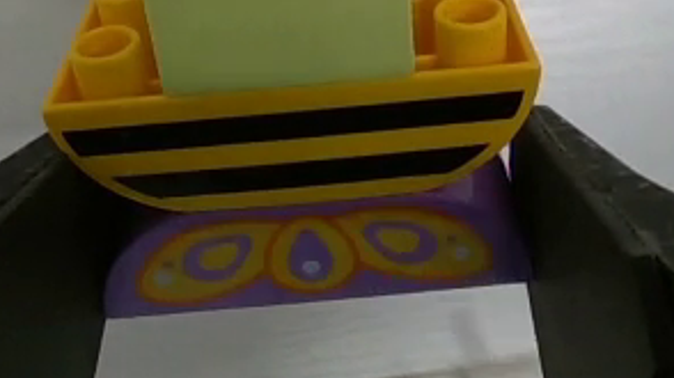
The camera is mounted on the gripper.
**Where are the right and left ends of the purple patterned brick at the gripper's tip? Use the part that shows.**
(521,235) and (104,273)

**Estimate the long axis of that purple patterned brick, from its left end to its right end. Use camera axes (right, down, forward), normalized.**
(0.99, -0.09, -0.11)

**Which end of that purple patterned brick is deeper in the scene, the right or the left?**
Left.

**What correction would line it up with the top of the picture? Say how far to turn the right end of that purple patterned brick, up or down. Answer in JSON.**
{"turn": "down", "degrees": 5}

